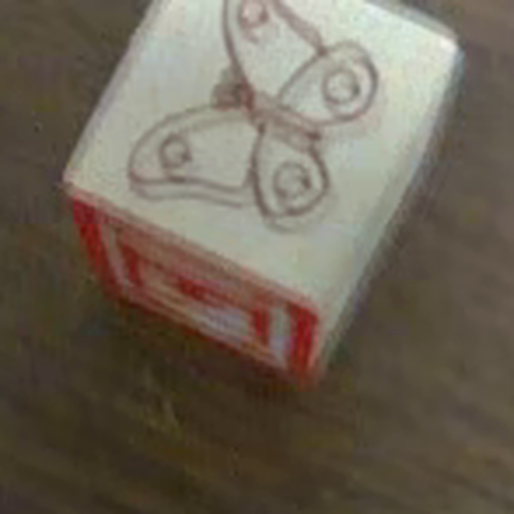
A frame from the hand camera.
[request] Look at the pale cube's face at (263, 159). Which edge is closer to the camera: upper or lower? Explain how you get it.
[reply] Normal (right, down, forward): [0.01, -0.32, -0.95]
Result: the lower edge
